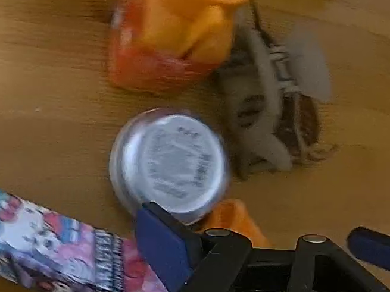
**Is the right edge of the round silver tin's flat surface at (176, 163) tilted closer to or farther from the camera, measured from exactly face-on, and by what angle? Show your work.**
Normal (right, down, forward): x=0.43, y=-0.18, z=-0.89
Result: Farther by 23°.

